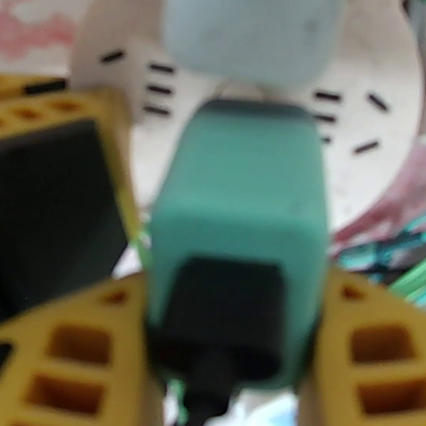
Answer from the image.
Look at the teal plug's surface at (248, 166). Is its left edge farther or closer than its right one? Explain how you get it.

Normal (right, down, forward): x=0.08, y=-0.85, z=-0.52
Result: Closer.

